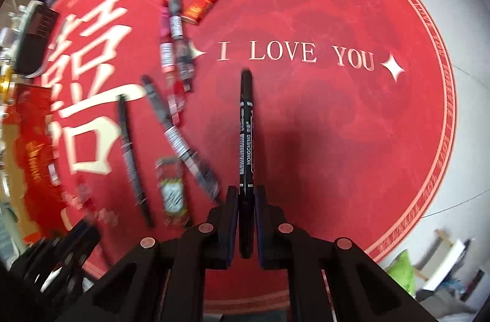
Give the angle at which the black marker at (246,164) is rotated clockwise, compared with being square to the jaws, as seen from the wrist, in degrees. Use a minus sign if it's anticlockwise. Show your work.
Ends: upper (246,69); lower (247,258)
Axis, lower to upper (right, down, forward): x=0.00, y=-1.00, z=0.08
Fingers: x=0.01, y=-0.35, z=0.94
Result: 0

